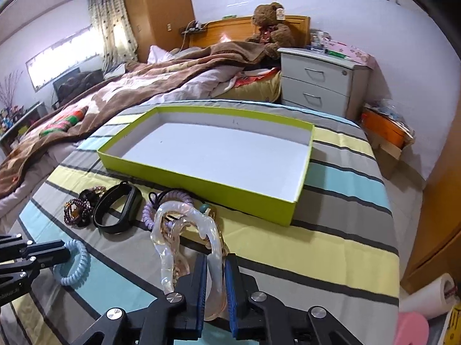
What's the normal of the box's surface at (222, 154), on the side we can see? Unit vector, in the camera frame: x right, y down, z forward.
(-0.06, -0.75, -0.66)
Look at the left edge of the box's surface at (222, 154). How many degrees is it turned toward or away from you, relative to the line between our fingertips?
7 degrees away
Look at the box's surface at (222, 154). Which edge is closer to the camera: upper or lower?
lower
